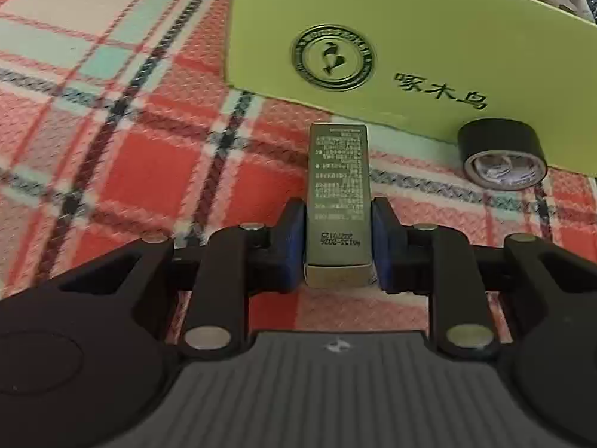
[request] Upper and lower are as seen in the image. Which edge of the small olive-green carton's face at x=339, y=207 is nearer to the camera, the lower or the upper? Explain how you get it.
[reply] Normal (right, down, forward): x=-0.07, y=-0.52, z=-0.85
Result: lower
